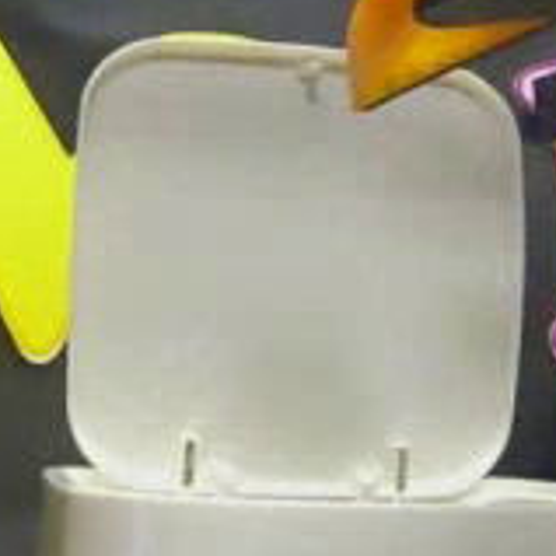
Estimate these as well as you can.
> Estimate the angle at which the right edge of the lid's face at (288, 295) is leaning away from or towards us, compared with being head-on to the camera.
13 degrees away.
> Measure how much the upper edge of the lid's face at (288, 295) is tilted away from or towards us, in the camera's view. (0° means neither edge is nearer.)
3 degrees away.
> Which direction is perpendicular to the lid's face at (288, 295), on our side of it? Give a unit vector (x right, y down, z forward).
[0.22, -0.06, -0.97]
